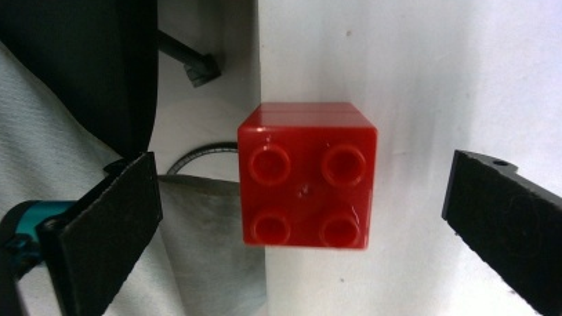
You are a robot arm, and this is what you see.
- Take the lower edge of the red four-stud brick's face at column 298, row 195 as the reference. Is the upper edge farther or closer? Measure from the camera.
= Closer.
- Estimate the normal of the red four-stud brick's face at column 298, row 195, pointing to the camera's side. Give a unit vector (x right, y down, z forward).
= [-0.05, 0.30, -0.95]
